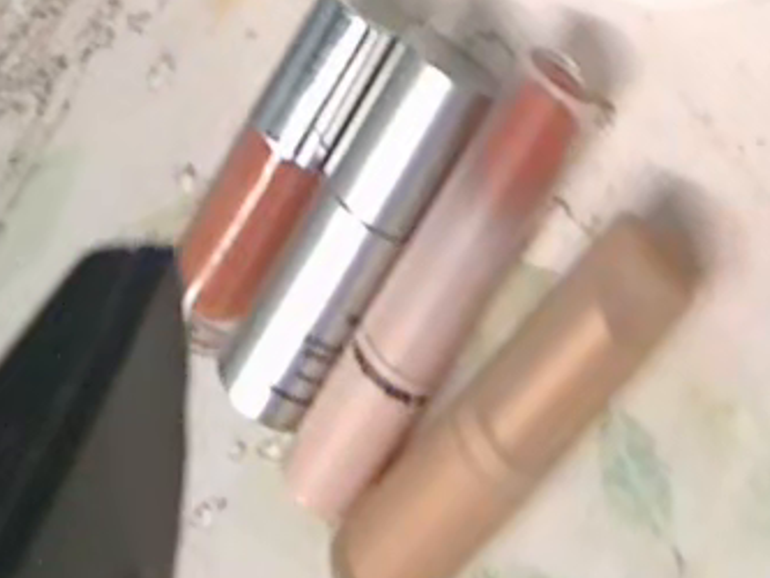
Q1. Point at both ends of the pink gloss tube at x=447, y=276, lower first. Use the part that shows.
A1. x=308, y=508 and x=572, y=69

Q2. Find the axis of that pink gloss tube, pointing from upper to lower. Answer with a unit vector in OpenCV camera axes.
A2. x=-0.54, y=0.76, z=0.35

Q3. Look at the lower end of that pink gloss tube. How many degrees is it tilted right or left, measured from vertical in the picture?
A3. 31° left

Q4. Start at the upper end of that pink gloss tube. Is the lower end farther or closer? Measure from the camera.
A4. Farther

